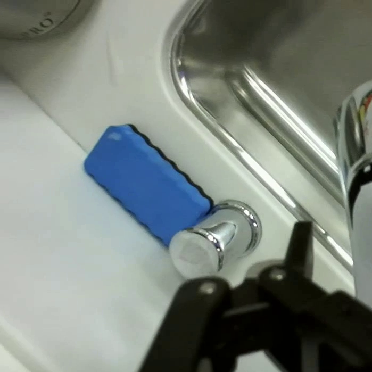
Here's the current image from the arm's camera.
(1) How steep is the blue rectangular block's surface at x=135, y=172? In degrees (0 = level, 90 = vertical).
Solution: 13 degrees
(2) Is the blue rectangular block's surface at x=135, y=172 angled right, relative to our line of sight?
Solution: No
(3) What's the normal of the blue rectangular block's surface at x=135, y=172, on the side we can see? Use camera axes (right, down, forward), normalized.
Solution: x=-0.58, y=0.01, z=-0.81
